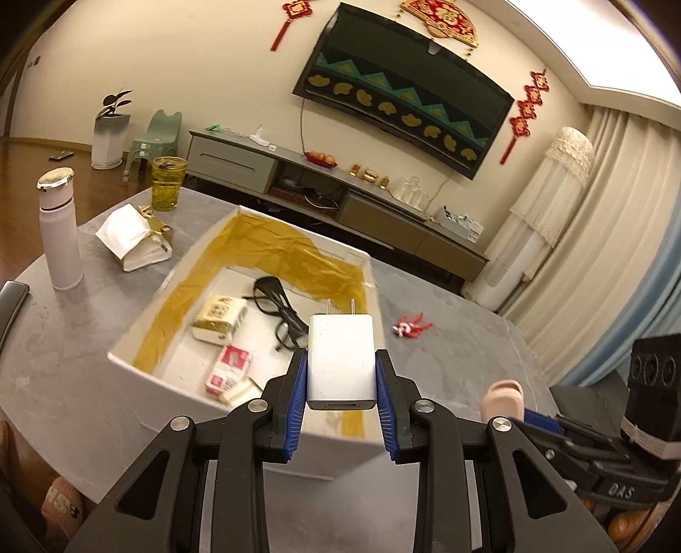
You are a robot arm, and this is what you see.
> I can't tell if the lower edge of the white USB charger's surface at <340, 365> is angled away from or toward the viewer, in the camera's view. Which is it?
Toward.
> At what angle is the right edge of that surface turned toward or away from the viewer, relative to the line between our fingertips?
2 deg away.
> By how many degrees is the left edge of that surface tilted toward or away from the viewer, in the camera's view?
3 deg toward.
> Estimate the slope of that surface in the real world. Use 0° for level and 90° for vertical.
28 deg.
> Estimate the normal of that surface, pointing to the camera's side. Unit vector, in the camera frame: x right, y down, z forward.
(0.05, -0.63, -0.78)
